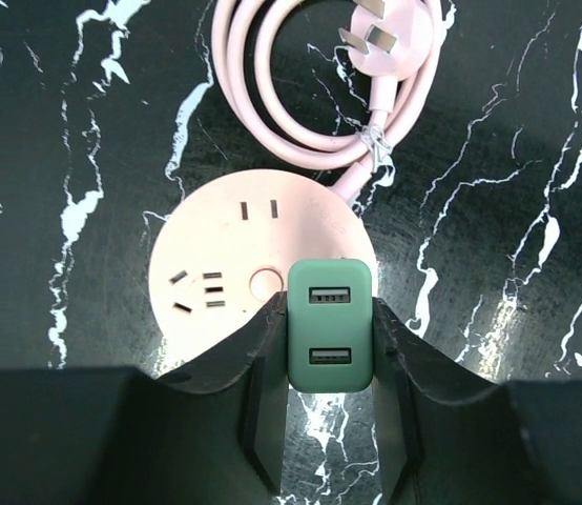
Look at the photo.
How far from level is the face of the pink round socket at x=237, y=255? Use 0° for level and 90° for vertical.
2°
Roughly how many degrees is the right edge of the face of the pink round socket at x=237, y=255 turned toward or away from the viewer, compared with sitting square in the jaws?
6° away from the viewer
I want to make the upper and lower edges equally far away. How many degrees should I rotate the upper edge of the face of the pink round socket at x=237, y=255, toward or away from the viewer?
turn it 7° away from the viewer
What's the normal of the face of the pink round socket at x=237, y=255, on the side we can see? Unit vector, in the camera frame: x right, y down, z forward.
[0.00, 0.11, -0.99]
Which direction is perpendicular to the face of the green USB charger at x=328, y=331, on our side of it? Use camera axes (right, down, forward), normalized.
[-0.15, -0.13, -0.98]
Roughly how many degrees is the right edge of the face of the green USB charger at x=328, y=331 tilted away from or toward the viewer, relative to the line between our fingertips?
3° toward the viewer
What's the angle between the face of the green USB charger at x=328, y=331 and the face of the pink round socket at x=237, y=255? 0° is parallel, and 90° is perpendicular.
16°
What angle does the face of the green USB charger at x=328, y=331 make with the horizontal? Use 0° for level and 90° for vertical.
18°
